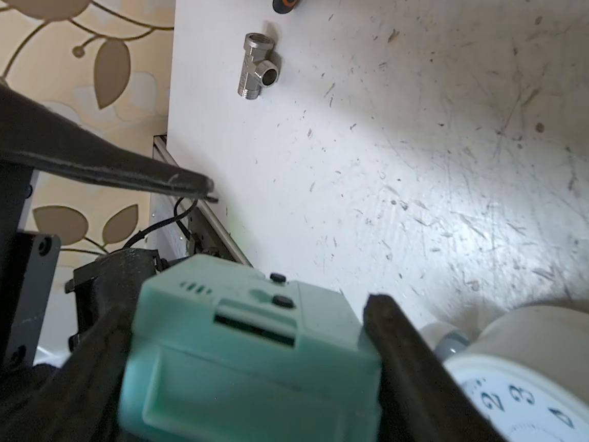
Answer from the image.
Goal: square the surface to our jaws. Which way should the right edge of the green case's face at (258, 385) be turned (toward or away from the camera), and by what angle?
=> Turn it 3° away from the camera.
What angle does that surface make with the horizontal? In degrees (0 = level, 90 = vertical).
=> 57°.
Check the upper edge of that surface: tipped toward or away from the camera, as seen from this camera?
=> Toward the camera.
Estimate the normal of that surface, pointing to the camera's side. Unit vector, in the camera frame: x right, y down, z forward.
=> [0.09, 0.07, -0.99]
